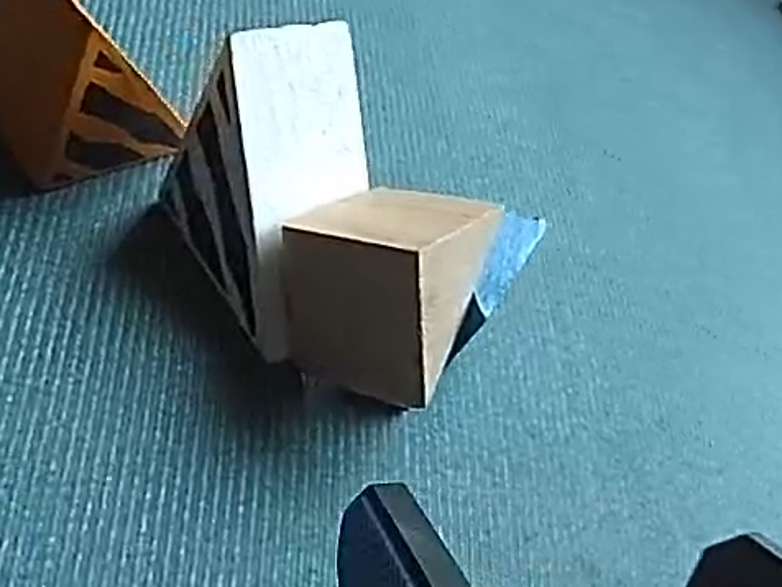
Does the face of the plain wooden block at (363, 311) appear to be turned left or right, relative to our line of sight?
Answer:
Left
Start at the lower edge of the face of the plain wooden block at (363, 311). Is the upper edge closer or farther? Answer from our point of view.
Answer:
Closer
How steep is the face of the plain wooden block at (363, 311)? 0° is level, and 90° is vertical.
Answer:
90 degrees
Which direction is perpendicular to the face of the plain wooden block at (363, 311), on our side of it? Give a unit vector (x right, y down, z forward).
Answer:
(-0.58, 0.34, -0.74)
